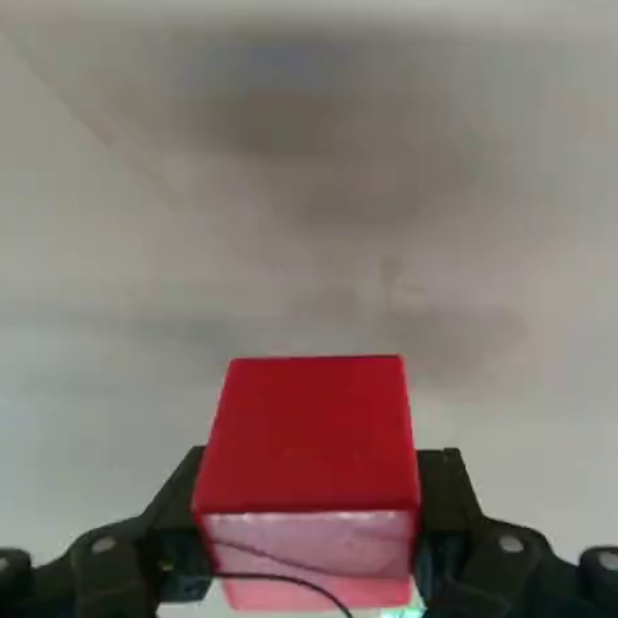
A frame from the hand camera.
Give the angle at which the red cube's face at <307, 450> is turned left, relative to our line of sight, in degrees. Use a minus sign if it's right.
6
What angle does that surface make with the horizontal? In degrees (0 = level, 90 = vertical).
88 degrees.
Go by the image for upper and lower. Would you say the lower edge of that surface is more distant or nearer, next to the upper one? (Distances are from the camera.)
Nearer.
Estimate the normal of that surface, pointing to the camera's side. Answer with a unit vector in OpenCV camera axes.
[-0.07, -0.83, -0.55]
